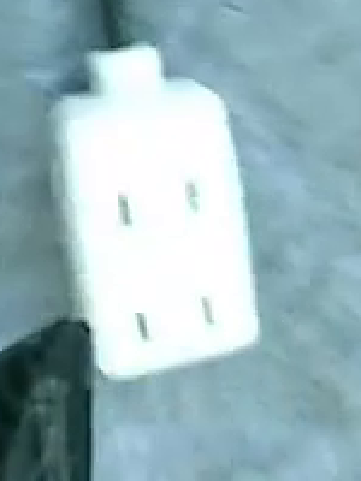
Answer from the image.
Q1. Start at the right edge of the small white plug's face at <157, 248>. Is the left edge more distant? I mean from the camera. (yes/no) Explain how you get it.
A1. Normal (right, down, forward): [0.22, 0.18, -0.96]
Result: No.

